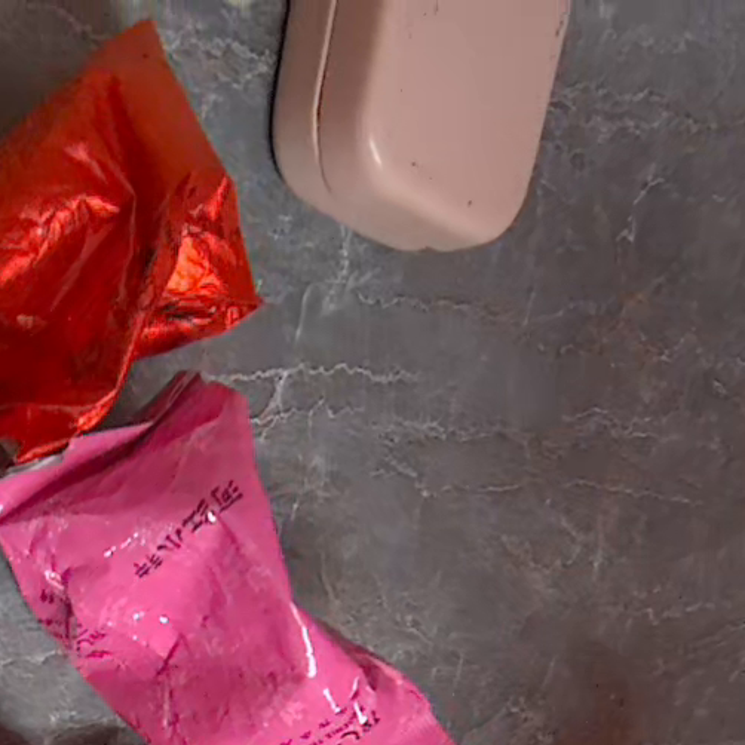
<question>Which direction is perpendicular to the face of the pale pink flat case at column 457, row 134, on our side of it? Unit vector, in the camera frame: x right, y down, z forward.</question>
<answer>[0.80, 0.03, -0.60]</answer>
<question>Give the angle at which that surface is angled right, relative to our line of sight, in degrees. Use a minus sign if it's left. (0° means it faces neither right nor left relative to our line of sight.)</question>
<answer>56</answer>
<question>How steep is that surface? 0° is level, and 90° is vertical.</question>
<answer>1°</answer>
